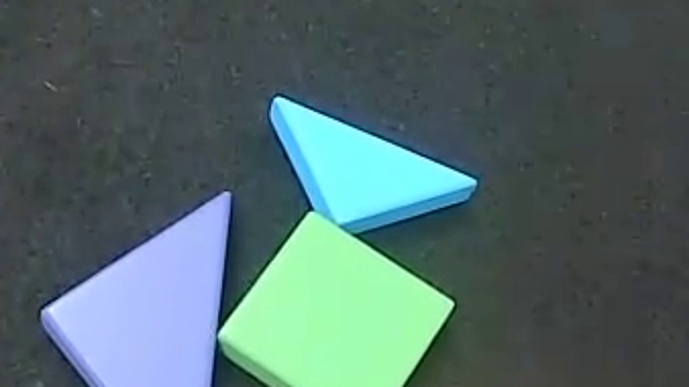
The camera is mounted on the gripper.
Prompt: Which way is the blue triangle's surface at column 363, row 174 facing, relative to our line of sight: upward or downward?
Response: up

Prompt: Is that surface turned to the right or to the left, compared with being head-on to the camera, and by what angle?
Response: 16° right

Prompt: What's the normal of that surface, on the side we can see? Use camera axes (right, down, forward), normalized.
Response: [0.22, -0.50, -0.84]

